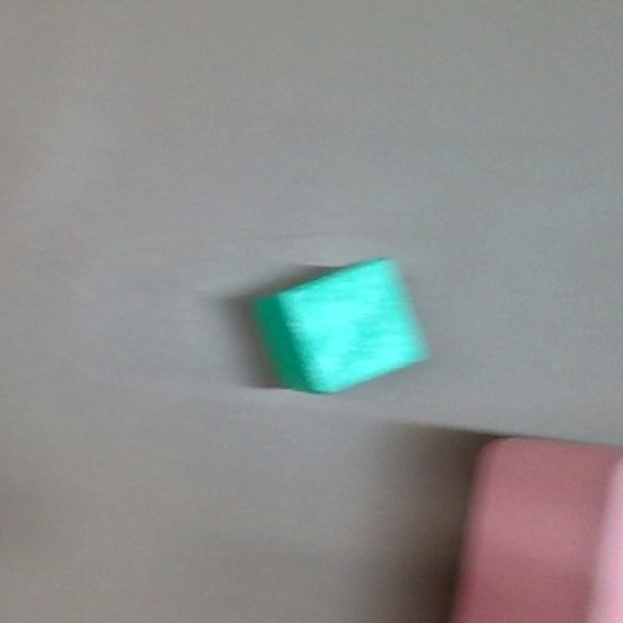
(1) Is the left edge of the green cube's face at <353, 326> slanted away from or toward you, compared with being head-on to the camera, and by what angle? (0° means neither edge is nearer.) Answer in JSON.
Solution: {"direction": "toward", "degrees": 23}
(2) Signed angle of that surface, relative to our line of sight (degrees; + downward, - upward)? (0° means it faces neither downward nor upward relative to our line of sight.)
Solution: -3
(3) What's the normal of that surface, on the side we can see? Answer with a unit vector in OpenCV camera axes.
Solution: x=0.35, y=-0.06, z=-0.93
